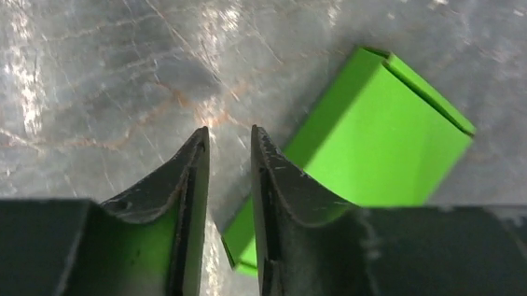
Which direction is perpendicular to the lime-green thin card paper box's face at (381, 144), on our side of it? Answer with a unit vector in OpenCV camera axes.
x=0.34, y=0.41, z=-0.85
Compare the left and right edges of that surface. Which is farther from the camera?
The right edge
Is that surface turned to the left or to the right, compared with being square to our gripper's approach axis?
To the right
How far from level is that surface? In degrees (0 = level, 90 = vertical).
5 degrees
